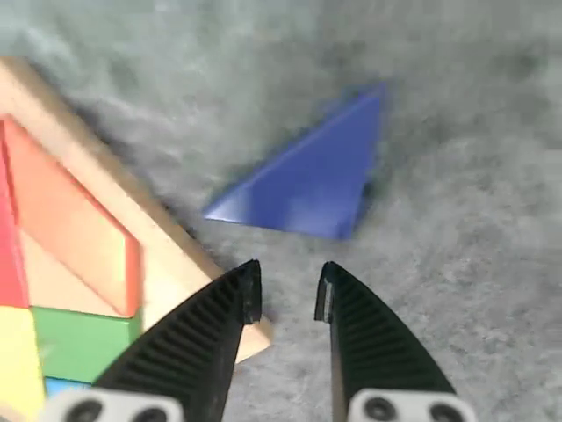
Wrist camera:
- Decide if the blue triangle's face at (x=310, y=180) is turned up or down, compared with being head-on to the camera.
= down
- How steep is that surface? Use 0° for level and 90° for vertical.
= 1 deg
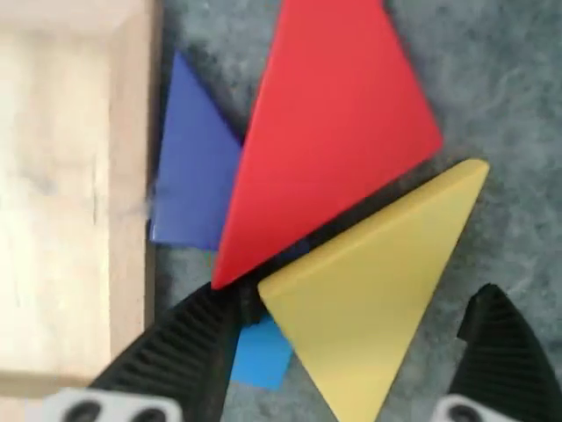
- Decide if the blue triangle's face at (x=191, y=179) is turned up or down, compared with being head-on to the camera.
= down
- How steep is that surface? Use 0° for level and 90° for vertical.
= 2 deg
